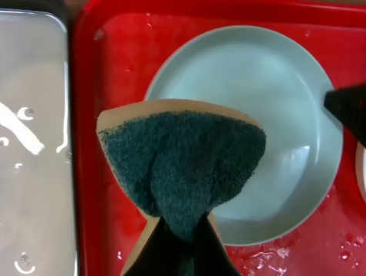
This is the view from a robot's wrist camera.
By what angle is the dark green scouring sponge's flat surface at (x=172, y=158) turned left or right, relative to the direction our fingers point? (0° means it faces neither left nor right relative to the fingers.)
Right by 4 degrees
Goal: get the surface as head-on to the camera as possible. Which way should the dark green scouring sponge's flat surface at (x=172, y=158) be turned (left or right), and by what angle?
Turn it left by 1 degree
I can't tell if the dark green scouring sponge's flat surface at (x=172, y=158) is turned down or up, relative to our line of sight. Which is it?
Down
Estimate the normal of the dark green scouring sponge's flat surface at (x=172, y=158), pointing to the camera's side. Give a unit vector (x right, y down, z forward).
x=0.05, y=0.19, z=-0.98
